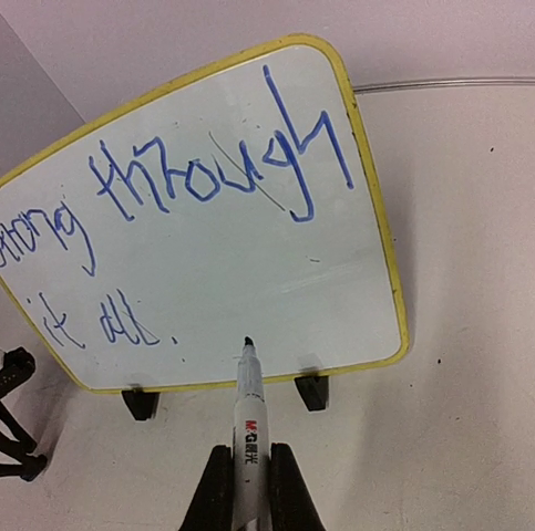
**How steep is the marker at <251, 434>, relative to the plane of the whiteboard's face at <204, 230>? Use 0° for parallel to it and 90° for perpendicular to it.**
75 degrees

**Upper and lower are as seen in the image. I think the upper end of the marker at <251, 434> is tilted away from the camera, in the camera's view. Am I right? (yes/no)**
yes

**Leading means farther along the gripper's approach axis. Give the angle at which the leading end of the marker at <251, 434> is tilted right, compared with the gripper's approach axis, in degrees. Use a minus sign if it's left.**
-1

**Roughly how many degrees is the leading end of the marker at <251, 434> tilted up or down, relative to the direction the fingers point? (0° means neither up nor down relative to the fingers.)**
down by 2 degrees

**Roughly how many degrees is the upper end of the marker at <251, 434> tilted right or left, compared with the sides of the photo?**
left by 1 degree

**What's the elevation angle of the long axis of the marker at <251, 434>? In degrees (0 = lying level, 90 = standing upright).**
24 degrees

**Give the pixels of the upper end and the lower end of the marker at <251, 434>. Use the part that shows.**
<249, 337> and <253, 530>

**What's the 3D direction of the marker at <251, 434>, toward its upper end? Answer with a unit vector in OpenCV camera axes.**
x=-0.05, y=-0.41, z=0.91

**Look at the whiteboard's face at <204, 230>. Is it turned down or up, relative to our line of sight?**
down

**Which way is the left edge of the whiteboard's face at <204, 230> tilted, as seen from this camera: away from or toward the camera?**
away

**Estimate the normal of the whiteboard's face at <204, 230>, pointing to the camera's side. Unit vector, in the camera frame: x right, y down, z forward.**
x=-0.15, y=0.55, z=-0.82

